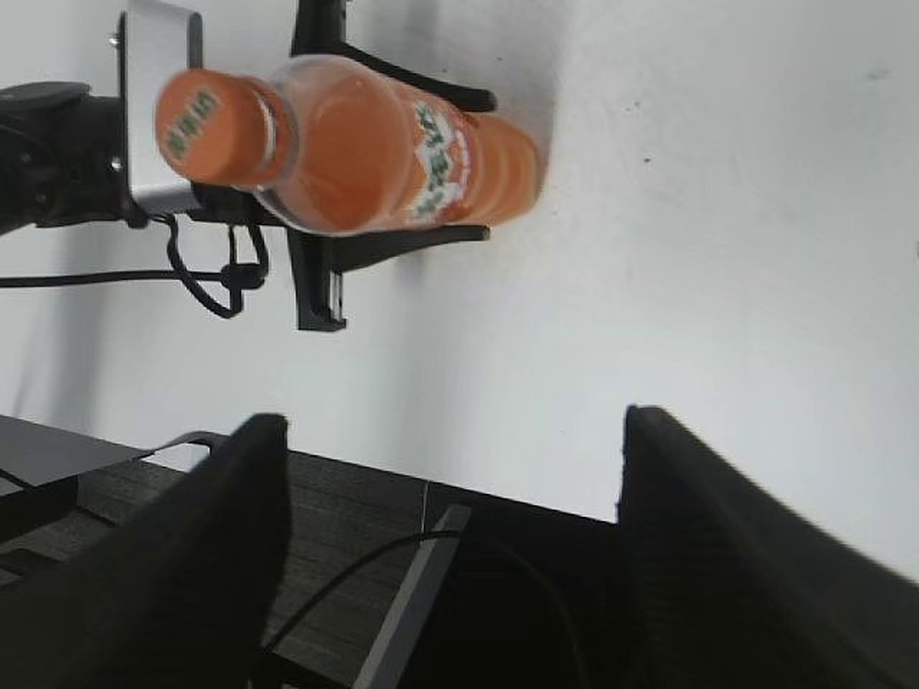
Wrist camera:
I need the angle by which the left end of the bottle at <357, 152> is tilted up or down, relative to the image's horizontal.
11° up

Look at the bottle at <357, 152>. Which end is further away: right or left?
the right end

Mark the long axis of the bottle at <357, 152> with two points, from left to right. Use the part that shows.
<156, 113> and <538, 187>

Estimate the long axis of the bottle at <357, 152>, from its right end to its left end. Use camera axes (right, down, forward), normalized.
[-0.54, 0.10, -0.83]

